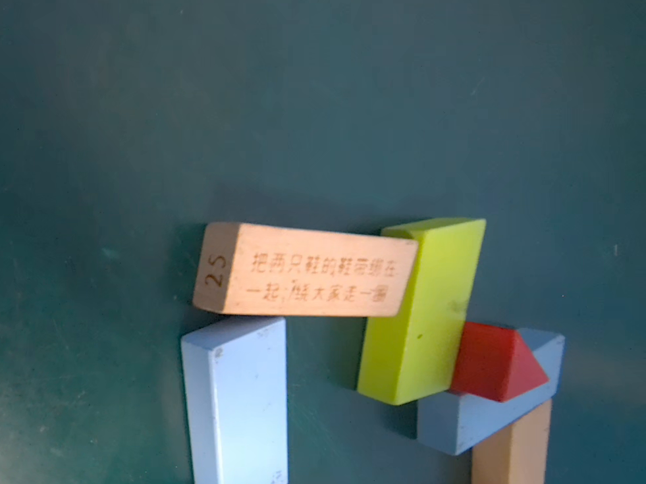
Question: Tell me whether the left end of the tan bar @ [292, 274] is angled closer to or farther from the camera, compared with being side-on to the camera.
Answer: Closer.

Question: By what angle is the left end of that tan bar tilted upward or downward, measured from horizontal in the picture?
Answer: 2° up.

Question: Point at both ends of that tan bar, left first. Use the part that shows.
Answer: [194, 270] and [414, 278]

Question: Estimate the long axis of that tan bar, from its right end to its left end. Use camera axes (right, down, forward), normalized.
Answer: (-0.64, -0.08, -0.77)

